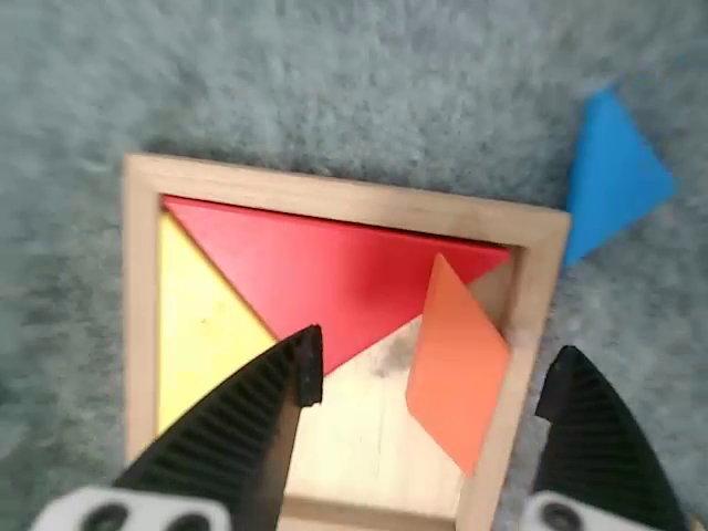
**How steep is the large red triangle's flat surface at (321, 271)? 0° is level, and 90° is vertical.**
1°.

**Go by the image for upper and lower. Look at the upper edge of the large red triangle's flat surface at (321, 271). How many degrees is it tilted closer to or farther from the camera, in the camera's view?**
18° closer.

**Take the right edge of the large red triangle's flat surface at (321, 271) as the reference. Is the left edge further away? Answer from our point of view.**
Yes.

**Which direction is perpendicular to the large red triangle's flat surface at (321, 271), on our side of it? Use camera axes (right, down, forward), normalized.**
x=-0.08, y=0.29, z=-0.95

